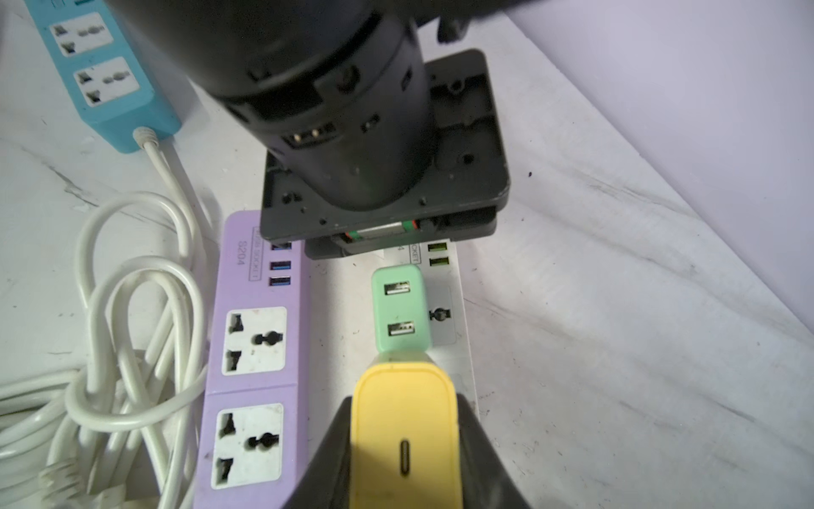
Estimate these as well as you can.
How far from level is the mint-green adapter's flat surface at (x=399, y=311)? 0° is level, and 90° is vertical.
6 degrees
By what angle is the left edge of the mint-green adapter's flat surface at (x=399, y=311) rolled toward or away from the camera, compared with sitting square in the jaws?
toward by 2 degrees
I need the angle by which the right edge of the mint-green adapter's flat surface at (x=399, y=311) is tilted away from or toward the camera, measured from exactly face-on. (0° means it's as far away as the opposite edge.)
away by 1 degree
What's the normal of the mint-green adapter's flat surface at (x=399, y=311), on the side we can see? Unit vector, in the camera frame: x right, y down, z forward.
(0.04, -0.31, -0.95)
